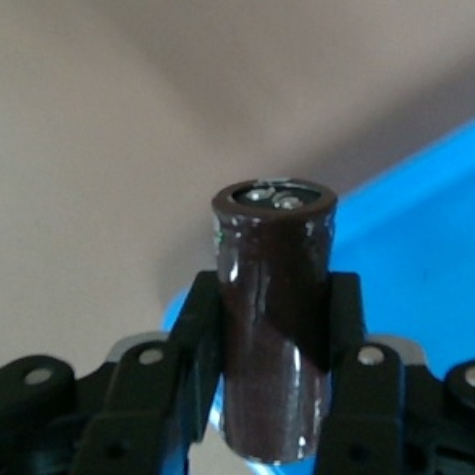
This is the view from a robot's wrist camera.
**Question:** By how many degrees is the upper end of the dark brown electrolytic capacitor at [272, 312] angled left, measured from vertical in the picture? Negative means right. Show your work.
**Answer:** Ends: upper [270, 180]; lower [275, 462]
Result: 1

